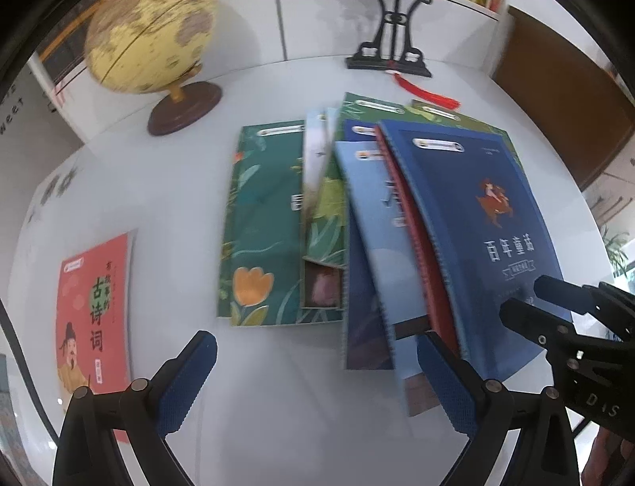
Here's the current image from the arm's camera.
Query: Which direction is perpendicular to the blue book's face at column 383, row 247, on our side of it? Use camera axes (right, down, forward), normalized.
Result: (0.00, -0.42, -0.91)
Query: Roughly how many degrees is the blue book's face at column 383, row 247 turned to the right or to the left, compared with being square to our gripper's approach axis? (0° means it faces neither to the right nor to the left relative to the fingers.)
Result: 2° to the left
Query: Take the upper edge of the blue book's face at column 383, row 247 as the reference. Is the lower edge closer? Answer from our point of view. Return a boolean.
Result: true
